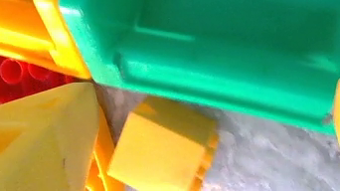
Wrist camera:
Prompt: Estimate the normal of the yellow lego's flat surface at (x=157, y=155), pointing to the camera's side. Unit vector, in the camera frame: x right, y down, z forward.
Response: [-0.23, 0.29, -0.93]

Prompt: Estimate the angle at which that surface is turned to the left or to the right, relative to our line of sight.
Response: to the left by 16 degrees

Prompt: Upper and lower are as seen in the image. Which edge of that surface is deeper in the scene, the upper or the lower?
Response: the lower edge

